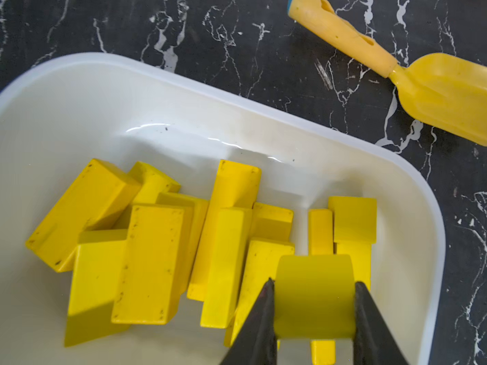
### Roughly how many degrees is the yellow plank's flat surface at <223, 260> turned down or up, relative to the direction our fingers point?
35° up

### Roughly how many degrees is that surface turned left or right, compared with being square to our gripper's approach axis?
3° left

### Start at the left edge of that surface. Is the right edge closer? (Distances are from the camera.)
Yes

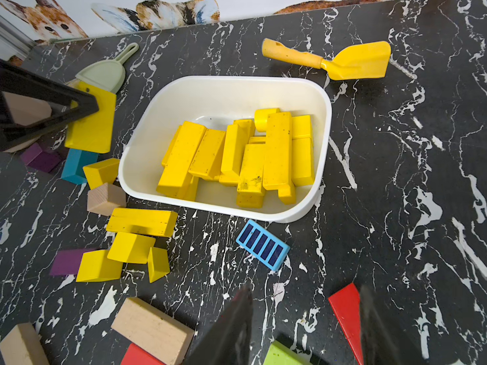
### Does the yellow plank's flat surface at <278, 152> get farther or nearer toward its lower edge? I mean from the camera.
Nearer

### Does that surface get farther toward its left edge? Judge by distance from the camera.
Yes

